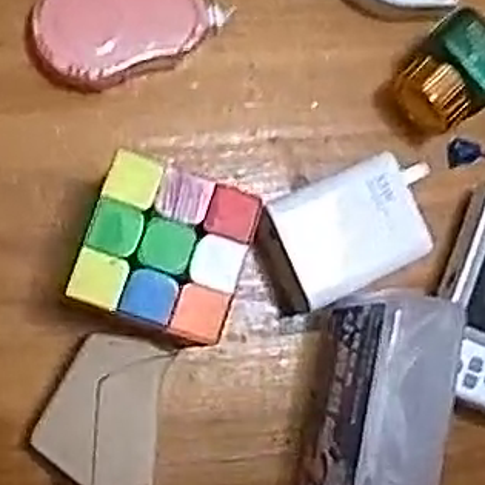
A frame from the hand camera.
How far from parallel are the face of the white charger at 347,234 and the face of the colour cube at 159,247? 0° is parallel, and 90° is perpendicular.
1°
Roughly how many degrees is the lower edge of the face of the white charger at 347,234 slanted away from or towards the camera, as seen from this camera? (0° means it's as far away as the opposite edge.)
6° towards the camera
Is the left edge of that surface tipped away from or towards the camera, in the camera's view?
towards the camera
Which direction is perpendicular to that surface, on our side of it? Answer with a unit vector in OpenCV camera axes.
(0.20, -0.09, -0.98)
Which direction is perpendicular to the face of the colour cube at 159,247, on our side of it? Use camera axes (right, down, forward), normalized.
(0.21, -0.11, -0.97)
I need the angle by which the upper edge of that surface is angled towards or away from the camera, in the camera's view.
6° away from the camera
